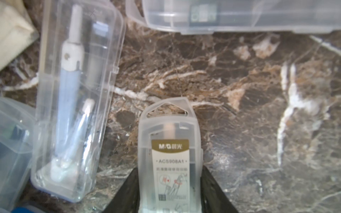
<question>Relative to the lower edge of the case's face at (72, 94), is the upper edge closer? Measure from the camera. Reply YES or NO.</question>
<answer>YES</answer>
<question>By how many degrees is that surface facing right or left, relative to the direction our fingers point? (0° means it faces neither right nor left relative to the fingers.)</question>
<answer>left by 2 degrees</answer>
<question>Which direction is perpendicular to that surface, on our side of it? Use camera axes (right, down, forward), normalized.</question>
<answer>x=-0.03, y=0.21, z=-0.98</answer>
